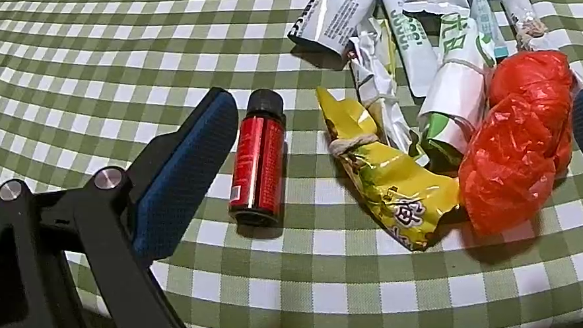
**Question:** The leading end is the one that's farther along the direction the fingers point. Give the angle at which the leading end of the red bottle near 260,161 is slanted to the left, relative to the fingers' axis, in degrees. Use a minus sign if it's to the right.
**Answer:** 6

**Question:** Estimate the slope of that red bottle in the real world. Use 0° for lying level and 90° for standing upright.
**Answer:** 2 degrees

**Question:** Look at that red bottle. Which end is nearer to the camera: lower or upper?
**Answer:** lower

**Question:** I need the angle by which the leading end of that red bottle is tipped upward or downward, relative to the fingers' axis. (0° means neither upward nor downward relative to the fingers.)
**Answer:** up by 23 degrees

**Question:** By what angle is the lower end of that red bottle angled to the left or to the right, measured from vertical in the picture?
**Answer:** left by 6 degrees

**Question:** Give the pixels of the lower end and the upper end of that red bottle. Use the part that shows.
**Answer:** 254,232 and 268,89

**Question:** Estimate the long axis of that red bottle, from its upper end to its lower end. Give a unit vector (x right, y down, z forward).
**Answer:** [-0.07, 0.90, -0.43]

